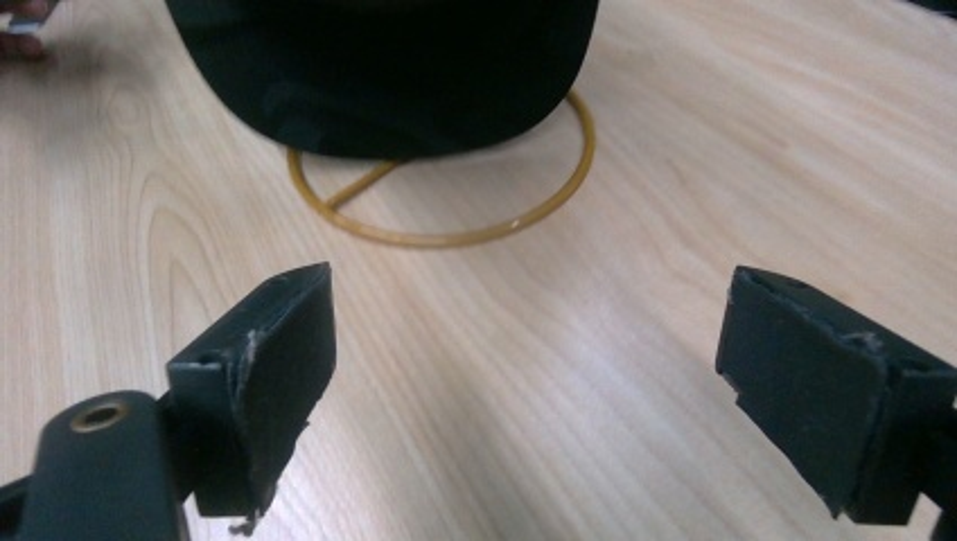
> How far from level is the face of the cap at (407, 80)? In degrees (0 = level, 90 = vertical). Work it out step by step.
Normal (right, down, forward): x=0.20, y=0.66, z=-0.73
Up: x=-0.02, y=-0.60, z=-0.80
Result: 80 degrees
